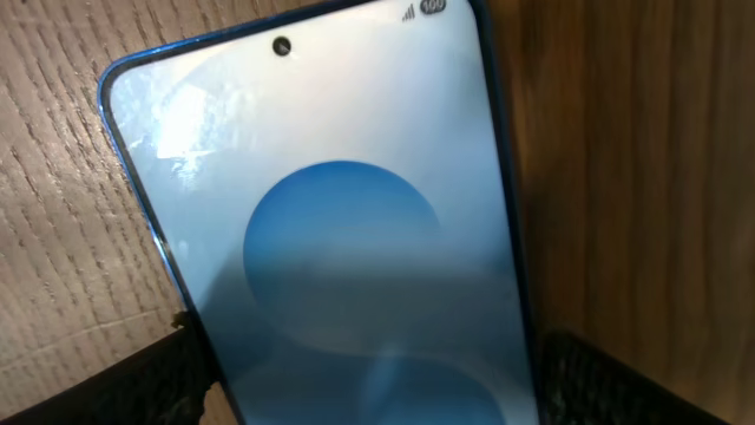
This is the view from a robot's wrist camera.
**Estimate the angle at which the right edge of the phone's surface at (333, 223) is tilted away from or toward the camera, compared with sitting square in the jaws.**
Away by 1°

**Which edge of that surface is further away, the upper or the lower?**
Lower

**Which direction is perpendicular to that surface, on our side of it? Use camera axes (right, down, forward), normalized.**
x=0.01, y=0.29, z=-0.96

